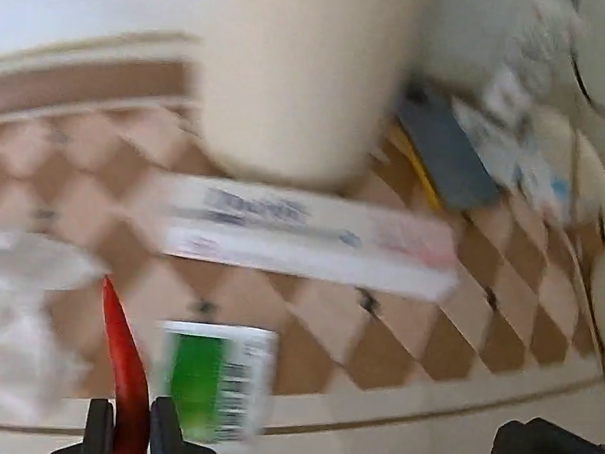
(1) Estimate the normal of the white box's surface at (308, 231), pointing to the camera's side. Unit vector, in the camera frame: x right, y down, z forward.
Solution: [0.22, -0.50, -0.84]
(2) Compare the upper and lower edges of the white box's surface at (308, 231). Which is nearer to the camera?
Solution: Lower
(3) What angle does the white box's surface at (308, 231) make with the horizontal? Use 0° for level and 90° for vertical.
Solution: 2 degrees
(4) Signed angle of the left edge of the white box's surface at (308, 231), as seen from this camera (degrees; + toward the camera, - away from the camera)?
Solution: 16
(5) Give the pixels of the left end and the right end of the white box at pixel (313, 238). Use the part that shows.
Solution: (165, 214) and (458, 268)
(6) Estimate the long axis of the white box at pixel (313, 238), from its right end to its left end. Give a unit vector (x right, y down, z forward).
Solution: [-0.97, -0.16, -0.17]
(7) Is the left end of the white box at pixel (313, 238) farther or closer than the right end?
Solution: Closer
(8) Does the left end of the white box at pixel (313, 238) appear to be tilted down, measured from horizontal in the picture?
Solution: No
